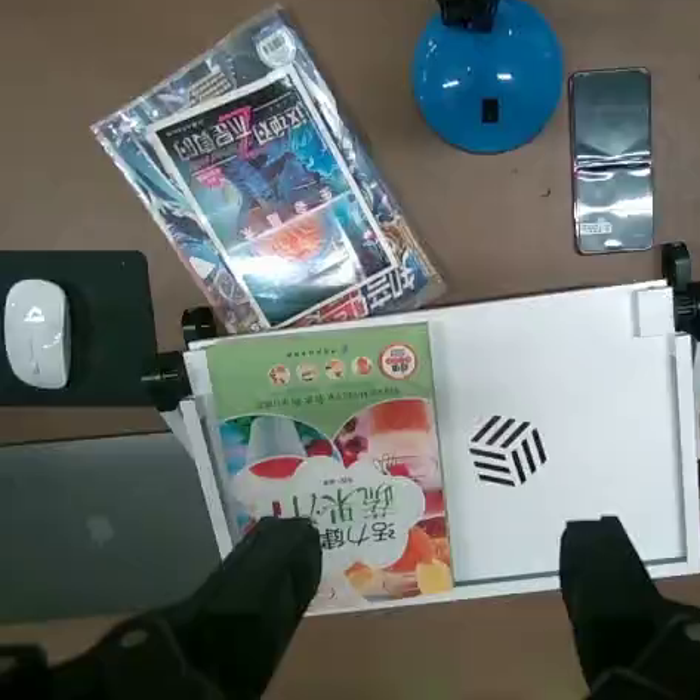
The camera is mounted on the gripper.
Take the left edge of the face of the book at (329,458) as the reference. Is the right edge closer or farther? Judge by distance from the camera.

closer

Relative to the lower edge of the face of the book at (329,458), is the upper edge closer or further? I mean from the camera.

closer

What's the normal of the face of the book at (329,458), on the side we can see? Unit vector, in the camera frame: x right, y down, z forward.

(-0.19, 0.22, -0.95)

